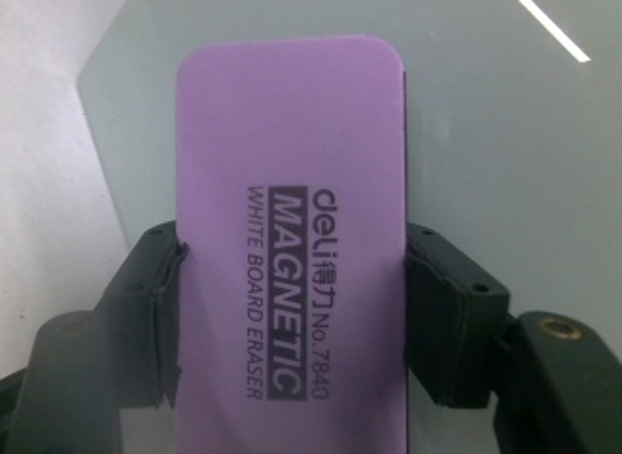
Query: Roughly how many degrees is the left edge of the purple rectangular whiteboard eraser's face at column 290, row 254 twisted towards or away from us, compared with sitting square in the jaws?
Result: 9 degrees away
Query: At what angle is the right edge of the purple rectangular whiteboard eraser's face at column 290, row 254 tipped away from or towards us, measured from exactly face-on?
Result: 3 degrees towards
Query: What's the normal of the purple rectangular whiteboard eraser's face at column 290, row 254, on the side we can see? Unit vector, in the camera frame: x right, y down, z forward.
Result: [-0.01, -0.03, -1.00]
